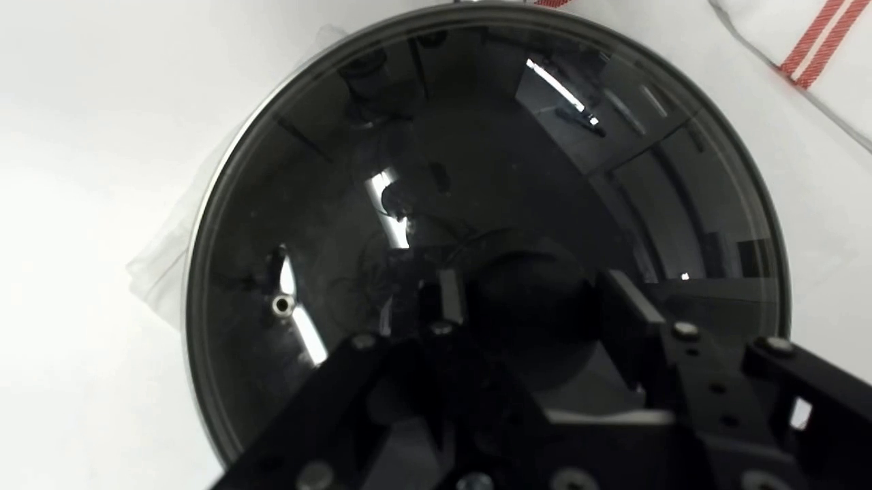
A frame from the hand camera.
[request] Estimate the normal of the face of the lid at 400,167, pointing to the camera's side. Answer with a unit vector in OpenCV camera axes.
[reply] x=0.06, y=-0.06, z=-1.00
